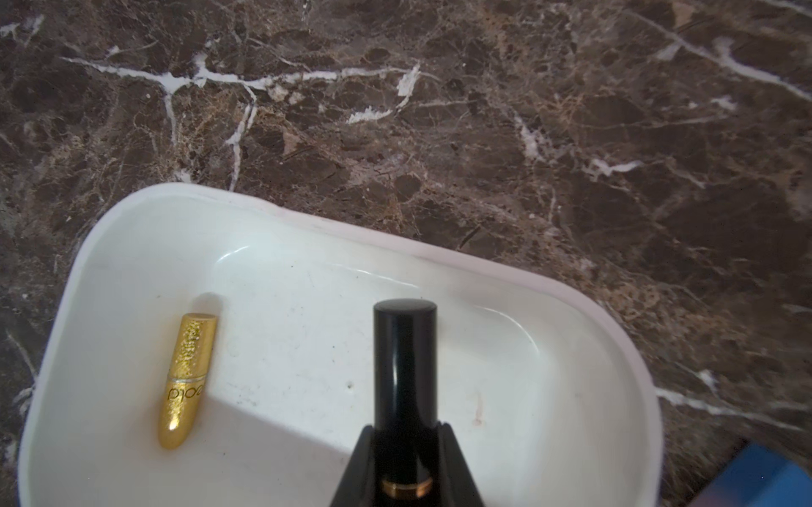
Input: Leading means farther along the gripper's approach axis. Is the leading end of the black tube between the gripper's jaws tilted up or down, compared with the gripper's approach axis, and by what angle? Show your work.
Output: Ends: upper column 409, row 299; lower column 405, row 487
Axis, lower to upper (right, down, forward): (0.02, -1.00, 0.09)
Fingers: (0.00, -0.44, 0.90)
Result: 58° up
